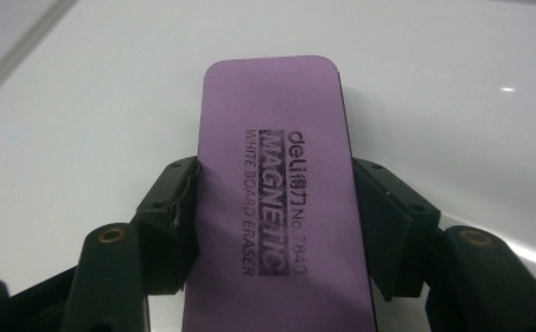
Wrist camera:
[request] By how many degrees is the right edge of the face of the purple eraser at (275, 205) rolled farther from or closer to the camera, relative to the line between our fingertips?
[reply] closer to the camera by 6°
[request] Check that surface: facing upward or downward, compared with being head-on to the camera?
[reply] upward
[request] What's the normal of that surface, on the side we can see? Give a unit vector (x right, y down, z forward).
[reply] (-0.01, -0.33, -0.94)
